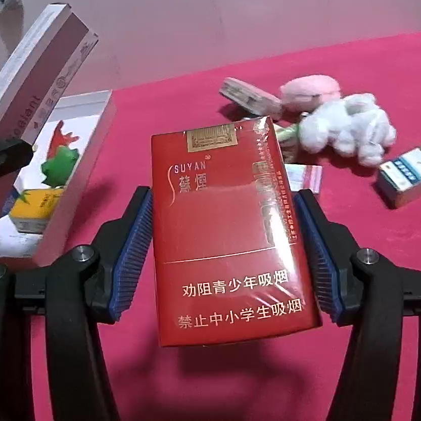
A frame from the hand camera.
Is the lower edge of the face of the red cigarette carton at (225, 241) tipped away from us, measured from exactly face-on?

no

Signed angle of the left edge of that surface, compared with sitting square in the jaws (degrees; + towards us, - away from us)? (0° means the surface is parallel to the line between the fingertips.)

-7

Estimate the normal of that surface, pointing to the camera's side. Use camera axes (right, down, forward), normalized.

(-0.15, -0.36, -0.92)

